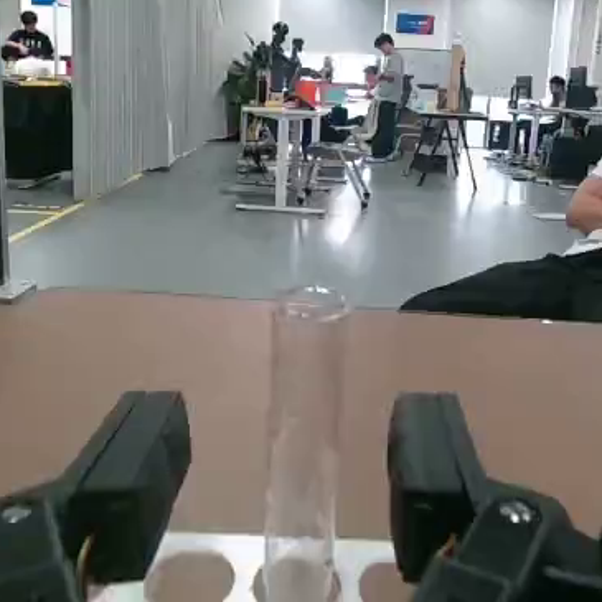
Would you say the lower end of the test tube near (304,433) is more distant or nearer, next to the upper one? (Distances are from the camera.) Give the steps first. Ends: lower (298,601); upper (308,287)
Axis, upper to lower (right, down, forward): [-0.02, 0.90, 0.43]
Result: More distant
